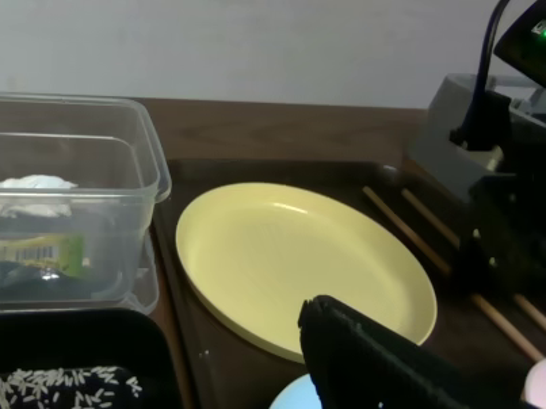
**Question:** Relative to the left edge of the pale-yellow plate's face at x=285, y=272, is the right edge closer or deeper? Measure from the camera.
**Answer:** Deeper.

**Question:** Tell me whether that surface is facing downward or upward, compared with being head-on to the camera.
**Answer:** Upward.

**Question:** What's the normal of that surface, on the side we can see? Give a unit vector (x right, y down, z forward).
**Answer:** x=0.27, y=-0.78, z=-0.56

